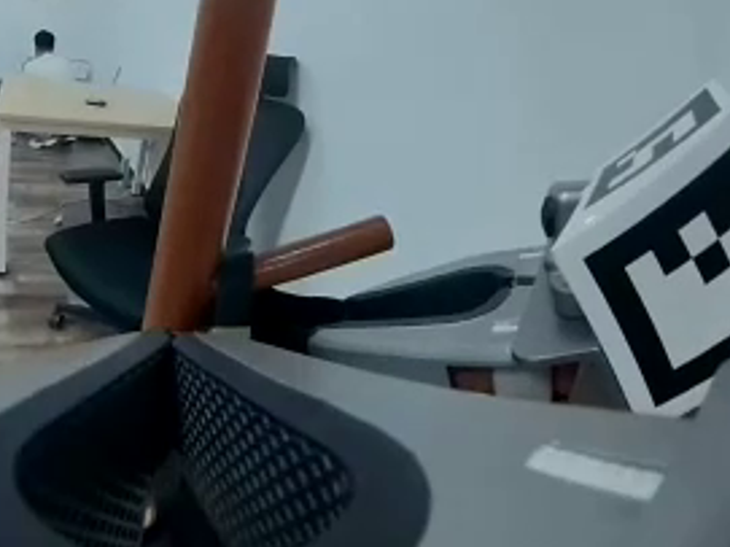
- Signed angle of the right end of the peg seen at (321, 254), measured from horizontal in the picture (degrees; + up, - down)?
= 17
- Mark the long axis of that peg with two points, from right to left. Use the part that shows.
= (392, 230) and (251, 274)
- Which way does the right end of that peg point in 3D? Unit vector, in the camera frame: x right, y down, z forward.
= [0.95, -0.30, 0.03]
